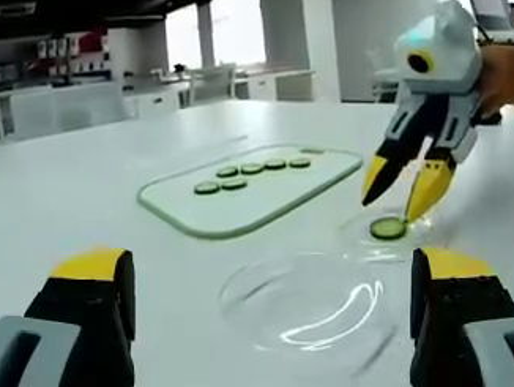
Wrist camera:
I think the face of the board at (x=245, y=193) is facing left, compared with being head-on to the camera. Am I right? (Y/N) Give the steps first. Normal (right, down, forward): (-0.10, -0.92, -0.38)
Result: Y
